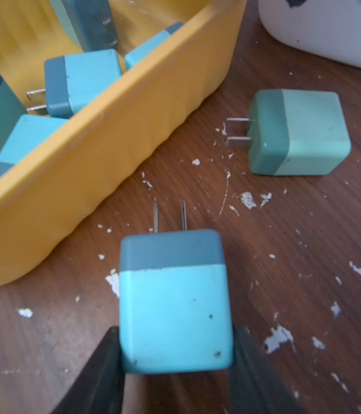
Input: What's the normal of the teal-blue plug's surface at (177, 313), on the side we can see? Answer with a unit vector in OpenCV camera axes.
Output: [0.03, -0.24, -0.97]
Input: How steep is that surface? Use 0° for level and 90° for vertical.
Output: 12 degrees
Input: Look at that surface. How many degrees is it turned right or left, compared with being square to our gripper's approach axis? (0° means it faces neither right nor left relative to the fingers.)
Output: left by 1 degree
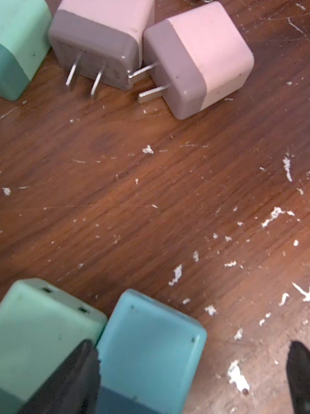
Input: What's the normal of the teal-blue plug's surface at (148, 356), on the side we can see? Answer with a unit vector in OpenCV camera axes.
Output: [0.04, -0.18, -0.98]
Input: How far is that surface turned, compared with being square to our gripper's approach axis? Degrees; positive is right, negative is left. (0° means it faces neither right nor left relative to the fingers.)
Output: 12
